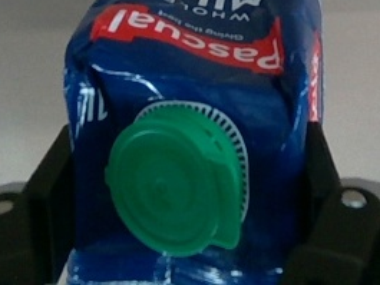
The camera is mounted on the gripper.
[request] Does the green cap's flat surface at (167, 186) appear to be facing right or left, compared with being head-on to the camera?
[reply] Left.
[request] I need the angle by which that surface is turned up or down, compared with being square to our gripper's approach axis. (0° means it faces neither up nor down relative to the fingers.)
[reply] Down by 4 deg.
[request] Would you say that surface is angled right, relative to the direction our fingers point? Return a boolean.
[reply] False
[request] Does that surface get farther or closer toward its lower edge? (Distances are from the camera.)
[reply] Farther.
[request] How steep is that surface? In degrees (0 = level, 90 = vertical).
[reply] 17 deg.
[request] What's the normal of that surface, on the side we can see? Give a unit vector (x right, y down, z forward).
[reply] [-0.29, 0.50, -0.82]
